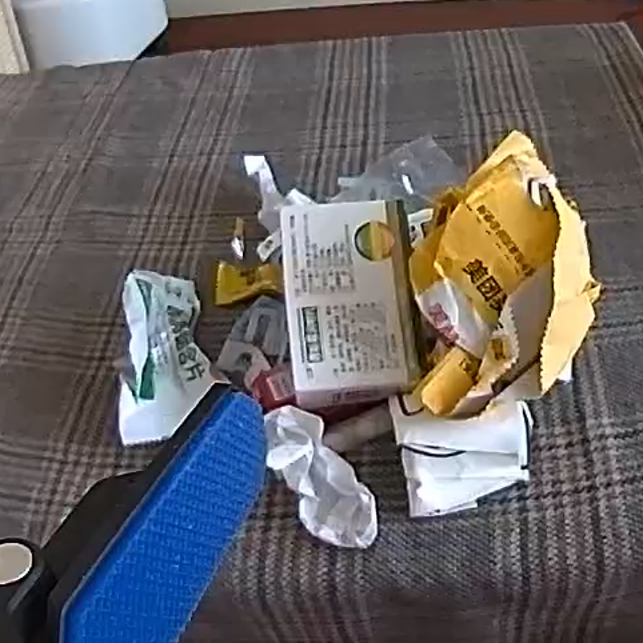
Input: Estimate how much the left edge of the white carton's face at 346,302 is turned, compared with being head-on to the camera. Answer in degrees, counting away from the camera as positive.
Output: -2
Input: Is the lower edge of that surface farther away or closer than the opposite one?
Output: closer
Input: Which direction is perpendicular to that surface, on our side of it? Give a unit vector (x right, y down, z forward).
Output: [0.01, -0.28, -0.96]
